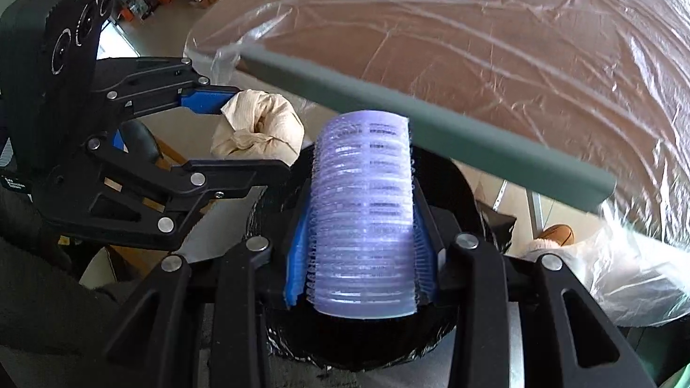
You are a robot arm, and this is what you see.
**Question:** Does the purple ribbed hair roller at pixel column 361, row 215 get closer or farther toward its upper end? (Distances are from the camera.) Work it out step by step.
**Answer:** Ends: upper column 359, row 110; lower column 364, row 318
Axis, lower to upper (right, down, forward): [0.00, -0.96, 0.28]
Result: Farther.

